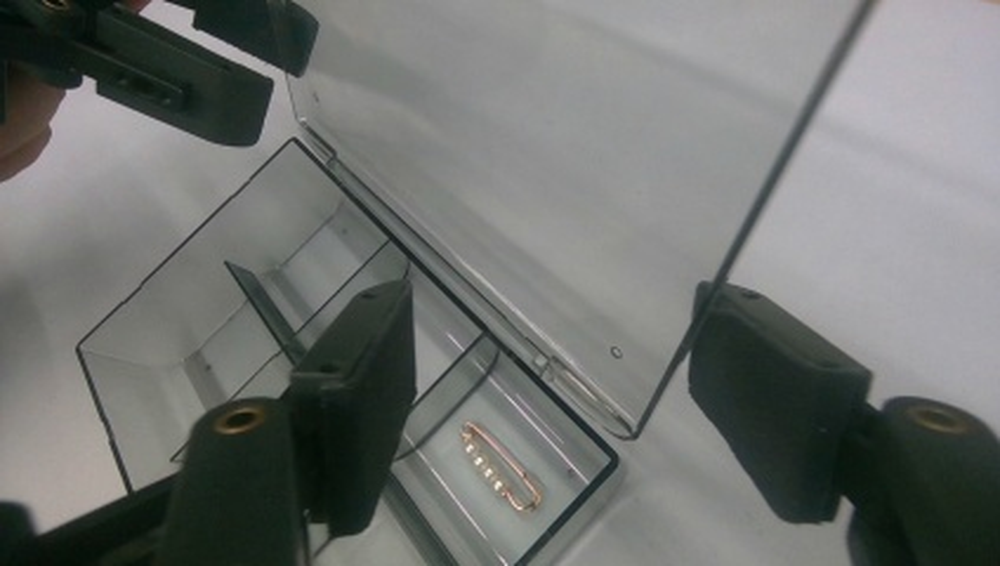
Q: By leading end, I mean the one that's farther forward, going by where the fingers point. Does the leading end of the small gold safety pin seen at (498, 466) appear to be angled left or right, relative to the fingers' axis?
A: left
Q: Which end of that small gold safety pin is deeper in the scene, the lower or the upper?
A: upper
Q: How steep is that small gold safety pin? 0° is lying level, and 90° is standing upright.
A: 0°
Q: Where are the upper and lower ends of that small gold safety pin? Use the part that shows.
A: (462, 426) and (536, 508)
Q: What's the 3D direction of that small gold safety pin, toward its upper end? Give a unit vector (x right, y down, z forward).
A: (-0.66, -0.57, 0.48)
